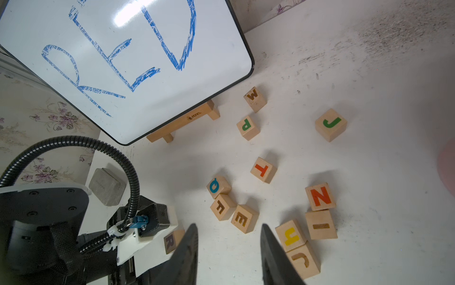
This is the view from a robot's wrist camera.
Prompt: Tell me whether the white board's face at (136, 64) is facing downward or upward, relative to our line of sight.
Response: down

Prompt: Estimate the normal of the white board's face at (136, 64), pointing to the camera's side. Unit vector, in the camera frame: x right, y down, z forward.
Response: [-0.07, 0.68, -0.73]

